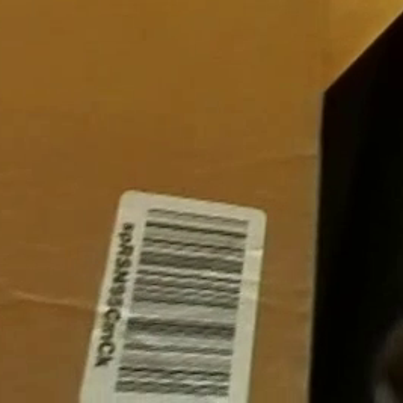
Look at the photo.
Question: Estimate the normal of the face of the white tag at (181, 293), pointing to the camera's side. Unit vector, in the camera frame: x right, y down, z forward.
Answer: x=0.35, y=-0.47, z=-0.81

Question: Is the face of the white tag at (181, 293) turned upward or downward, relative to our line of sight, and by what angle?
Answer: 26° upward

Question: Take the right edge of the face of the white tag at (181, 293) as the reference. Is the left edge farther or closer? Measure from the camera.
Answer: Closer

